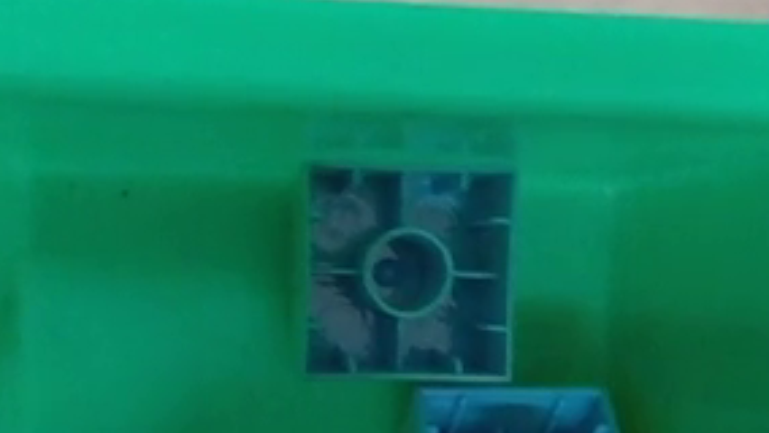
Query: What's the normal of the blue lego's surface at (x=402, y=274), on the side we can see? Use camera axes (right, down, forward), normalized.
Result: x=0.11, y=-0.01, z=-0.99
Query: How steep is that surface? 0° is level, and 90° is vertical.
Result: 4°.
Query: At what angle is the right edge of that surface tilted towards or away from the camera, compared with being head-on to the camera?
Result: 8° away from the camera.
